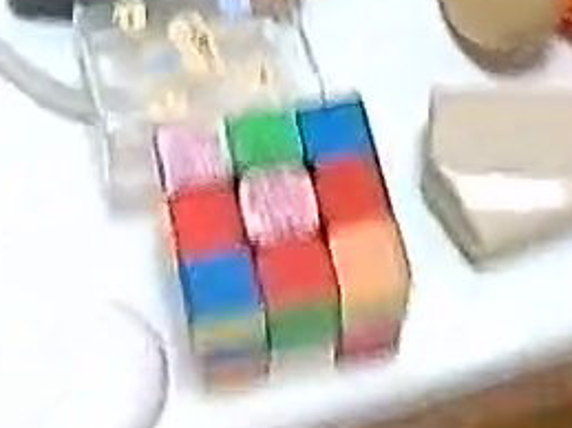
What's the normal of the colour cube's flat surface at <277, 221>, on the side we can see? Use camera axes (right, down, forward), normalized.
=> [-0.02, -0.41, -0.91]
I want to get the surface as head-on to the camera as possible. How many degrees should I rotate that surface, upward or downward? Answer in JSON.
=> {"turn": "down", "degrees": 24}
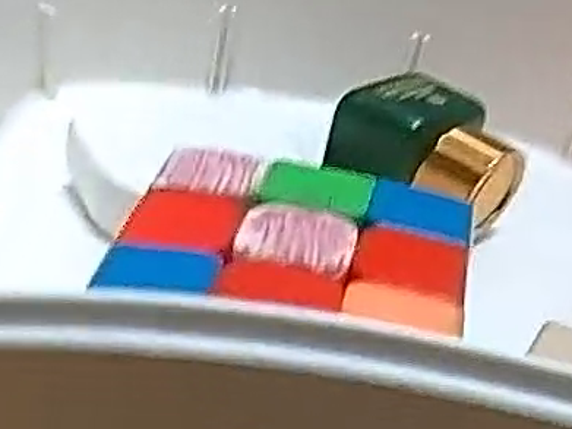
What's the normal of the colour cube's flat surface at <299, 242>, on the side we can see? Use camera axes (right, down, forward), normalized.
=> [0.13, -0.84, -0.52]
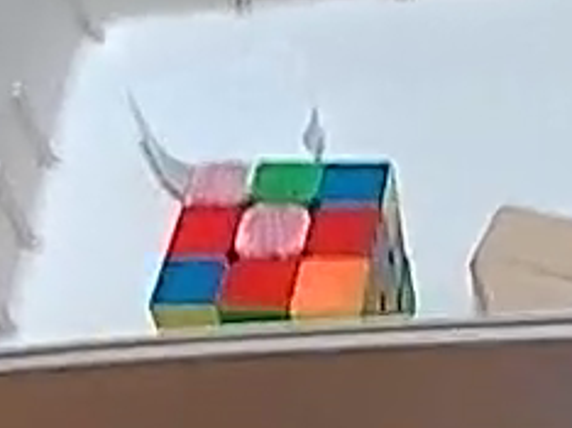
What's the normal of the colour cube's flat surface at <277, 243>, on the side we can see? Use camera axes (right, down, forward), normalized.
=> [-0.17, -0.71, -0.68]
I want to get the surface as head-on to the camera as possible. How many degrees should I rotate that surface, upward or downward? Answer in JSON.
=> {"turn": "down", "degrees": 45}
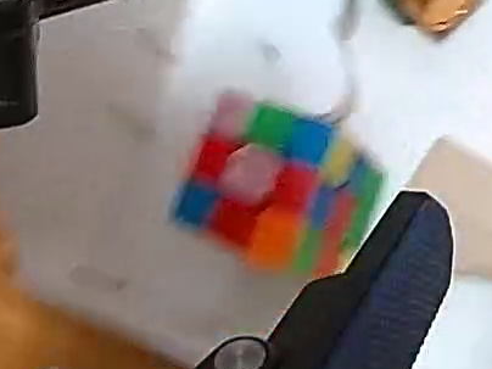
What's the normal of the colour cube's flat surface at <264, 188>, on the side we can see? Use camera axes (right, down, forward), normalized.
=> [-0.45, -0.29, -0.85]
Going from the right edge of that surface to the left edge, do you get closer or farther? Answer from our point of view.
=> farther
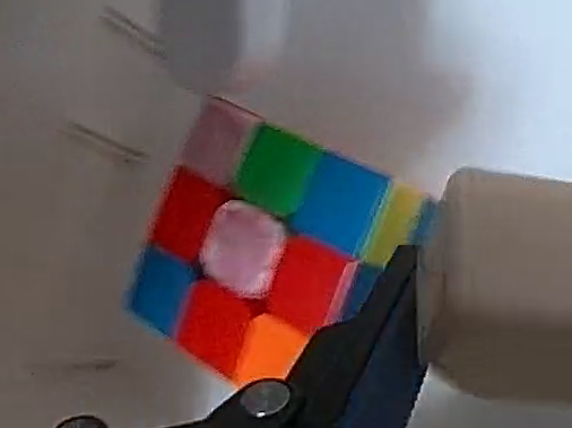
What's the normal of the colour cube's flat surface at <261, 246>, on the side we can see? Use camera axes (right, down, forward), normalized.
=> [-0.50, -0.19, -0.85]
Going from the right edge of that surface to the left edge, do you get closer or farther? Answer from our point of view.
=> farther
